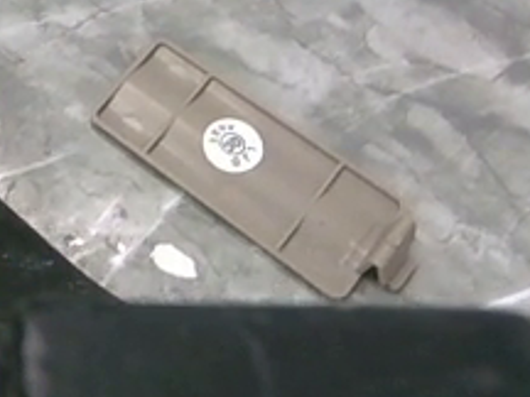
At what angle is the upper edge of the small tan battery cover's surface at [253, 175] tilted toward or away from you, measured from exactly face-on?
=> Away by 23 deg.
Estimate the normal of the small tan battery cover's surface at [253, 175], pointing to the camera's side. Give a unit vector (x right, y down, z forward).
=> (0.18, -0.37, -0.91)
